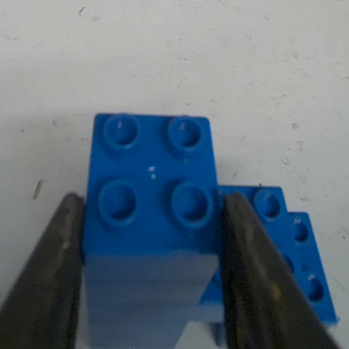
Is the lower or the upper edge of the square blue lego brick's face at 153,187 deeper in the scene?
The upper edge.

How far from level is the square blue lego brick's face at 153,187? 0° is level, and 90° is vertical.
4°.

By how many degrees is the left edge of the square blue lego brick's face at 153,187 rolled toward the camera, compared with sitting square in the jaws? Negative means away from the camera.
1

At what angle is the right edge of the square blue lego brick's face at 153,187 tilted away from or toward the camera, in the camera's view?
2° away from the camera.

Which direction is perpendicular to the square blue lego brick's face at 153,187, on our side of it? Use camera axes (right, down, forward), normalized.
(0.07, -0.41, -0.91)

